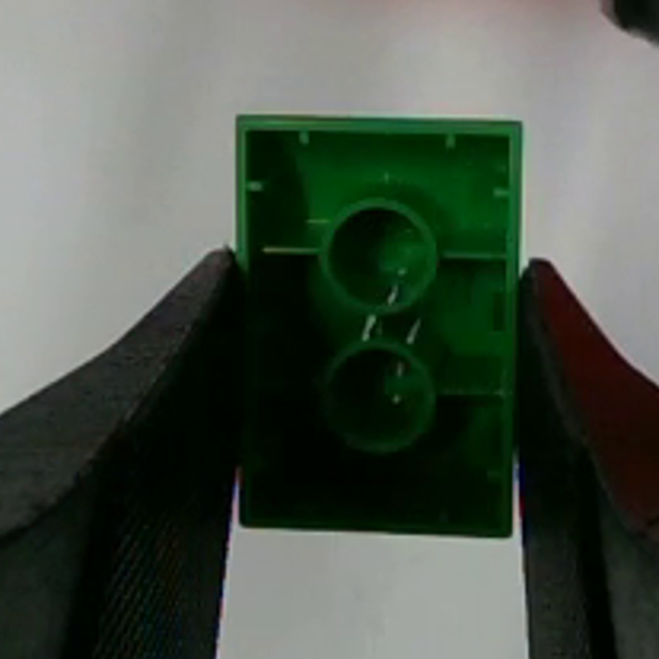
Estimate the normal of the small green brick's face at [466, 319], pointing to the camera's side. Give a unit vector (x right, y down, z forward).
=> x=-0.16, y=0.19, z=-0.97
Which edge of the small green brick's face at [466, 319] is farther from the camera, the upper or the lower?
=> The lower edge
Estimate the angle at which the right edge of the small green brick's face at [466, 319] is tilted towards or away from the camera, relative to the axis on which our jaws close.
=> 4 degrees towards the camera
